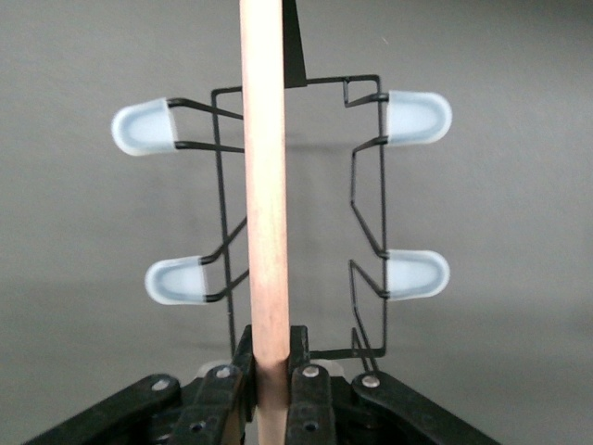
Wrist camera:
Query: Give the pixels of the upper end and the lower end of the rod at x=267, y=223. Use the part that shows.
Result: x=258, y=0 and x=275, y=444
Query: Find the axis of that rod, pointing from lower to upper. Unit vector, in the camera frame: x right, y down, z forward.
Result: (-0.02, -0.98, -0.17)
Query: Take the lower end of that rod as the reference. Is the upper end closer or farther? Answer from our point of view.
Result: closer
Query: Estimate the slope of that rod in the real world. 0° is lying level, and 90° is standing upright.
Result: 7 deg
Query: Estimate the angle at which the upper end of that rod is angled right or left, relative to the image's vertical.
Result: 2 deg left
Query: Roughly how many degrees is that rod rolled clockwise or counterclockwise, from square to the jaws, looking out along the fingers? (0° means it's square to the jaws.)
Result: 0 deg
